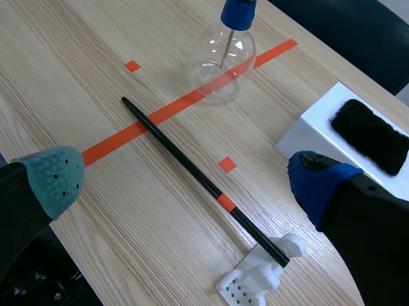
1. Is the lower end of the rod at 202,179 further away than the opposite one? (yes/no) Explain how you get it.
Ends: lower 286,265; upper 122,97
Axis, upper to lower (right, down, forward): x=0.67, y=0.65, z=-0.35
Result: No.
